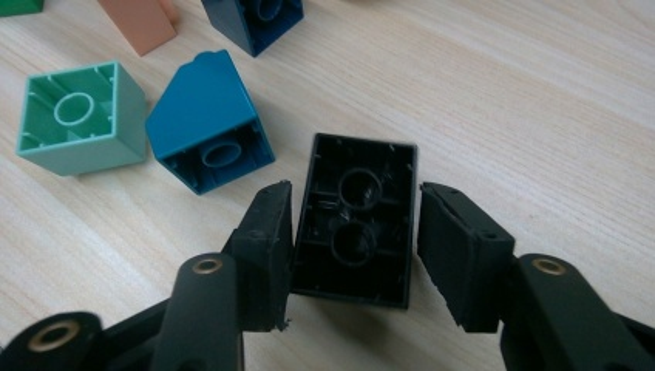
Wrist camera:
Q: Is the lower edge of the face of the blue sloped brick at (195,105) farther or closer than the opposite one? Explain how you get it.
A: Normal (right, down, forward): x=-0.03, y=-0.37, z=-0.93
Result: Closer
